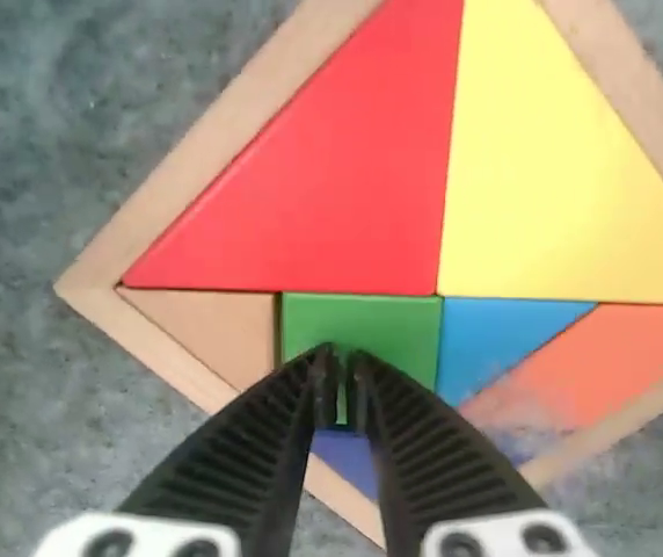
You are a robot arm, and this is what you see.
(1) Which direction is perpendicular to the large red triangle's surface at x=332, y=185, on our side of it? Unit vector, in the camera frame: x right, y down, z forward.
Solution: [-0.09, 0.39, -0.92]
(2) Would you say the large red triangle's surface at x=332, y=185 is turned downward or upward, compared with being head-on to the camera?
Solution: down
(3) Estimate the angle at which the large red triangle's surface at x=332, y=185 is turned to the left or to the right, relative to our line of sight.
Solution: 5 deg left
